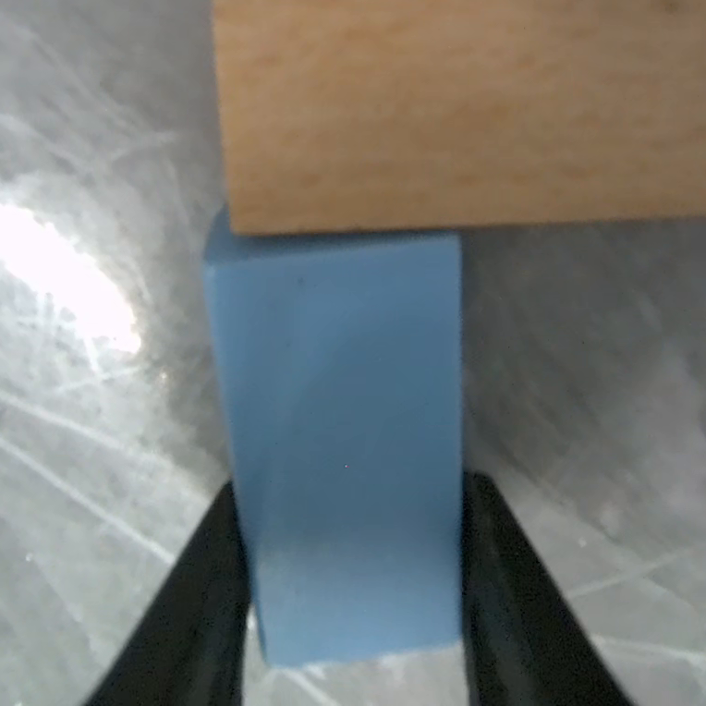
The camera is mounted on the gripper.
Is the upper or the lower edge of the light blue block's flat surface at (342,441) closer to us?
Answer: the upper edge
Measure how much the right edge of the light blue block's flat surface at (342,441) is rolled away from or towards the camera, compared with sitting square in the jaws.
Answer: away from the camera by 4°
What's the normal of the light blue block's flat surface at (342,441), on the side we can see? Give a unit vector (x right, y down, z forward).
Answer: (0.04, 0.57, -0.82)
